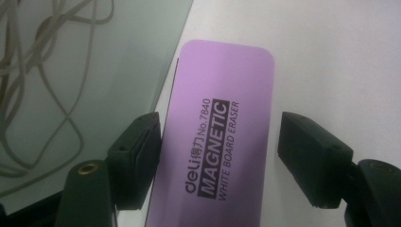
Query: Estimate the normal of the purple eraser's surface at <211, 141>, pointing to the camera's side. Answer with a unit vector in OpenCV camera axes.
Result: x=0.01, y=-0.20, z=-0.98
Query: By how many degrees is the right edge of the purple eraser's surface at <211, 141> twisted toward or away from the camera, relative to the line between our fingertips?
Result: 0 degrees
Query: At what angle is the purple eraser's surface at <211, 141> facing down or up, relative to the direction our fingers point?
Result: 29 degrees up
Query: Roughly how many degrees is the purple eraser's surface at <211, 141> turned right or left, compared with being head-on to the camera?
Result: 3 degrees right
